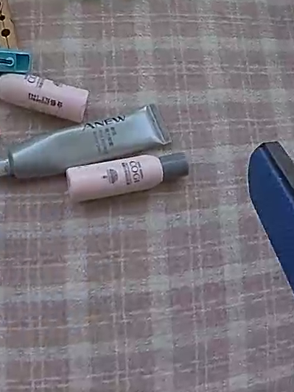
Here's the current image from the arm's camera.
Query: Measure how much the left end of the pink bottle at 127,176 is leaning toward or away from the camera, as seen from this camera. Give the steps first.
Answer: Ends: left 66,188; right 187,162
Axis, right to left (right, down, forward): x=-0.93, y=0.22, z=-0.31
Result: 16° toward the camera
